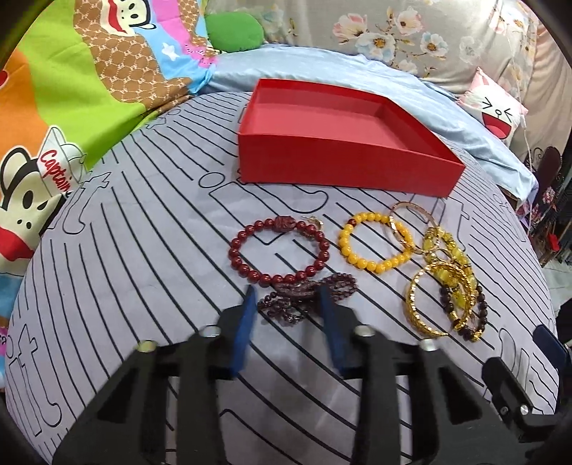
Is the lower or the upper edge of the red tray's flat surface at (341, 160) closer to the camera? upper
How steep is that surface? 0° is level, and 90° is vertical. 89 degrees
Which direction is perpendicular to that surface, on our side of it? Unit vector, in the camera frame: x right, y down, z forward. x=0.04, y=0.80, z=-0.60
